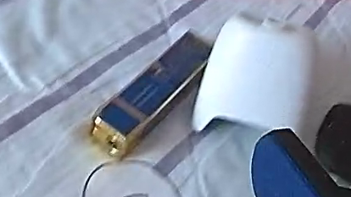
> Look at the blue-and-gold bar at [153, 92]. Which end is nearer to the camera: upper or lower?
The lower end.
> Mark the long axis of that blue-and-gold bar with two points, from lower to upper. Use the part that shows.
[100, 146] and [205, 37]
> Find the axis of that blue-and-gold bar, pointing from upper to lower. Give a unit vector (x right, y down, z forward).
[-0.51, 0.57, -0.64]
